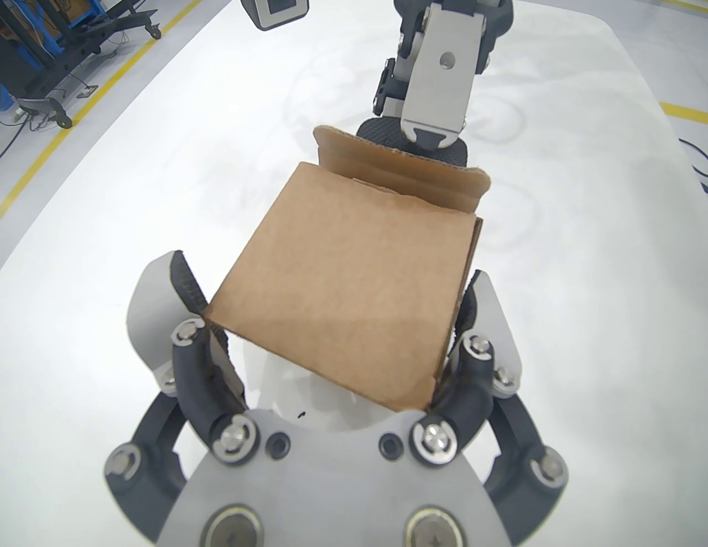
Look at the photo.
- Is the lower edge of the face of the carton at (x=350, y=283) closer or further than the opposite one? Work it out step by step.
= Normal (right, down, forward): x=0.04, y=-0.40, z=-0.91
Result: Closer
